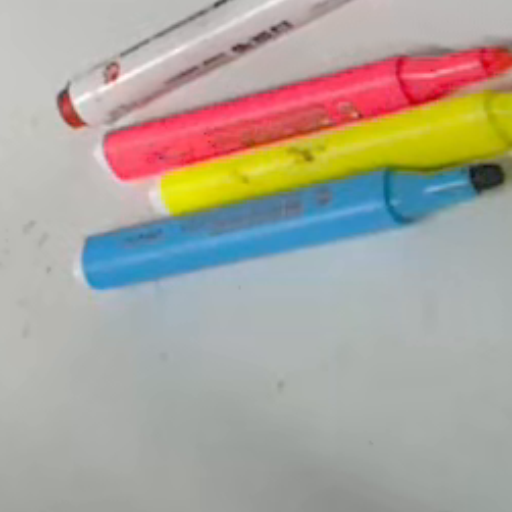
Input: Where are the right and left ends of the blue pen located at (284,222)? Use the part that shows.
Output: (507,175) and (81,266)
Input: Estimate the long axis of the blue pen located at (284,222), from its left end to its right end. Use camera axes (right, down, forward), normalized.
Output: (0.86, -0.19, -0.48)
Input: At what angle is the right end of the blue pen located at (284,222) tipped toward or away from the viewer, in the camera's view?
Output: toward by 28 degrees
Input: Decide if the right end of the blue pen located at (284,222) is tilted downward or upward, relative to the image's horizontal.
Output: up
